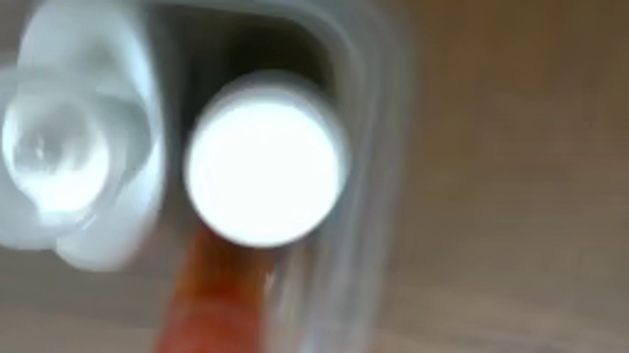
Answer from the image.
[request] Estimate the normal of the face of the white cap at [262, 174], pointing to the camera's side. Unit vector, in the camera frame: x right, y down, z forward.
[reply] x=0.11, y=0.23, z=-0.97
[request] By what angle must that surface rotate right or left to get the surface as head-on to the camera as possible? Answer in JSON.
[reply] {"turn": "left", "degrees": 3}
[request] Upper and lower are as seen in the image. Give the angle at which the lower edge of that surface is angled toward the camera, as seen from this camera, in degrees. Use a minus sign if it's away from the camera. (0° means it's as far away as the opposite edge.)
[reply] -13
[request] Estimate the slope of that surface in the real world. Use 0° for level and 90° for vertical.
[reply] 5 degrees
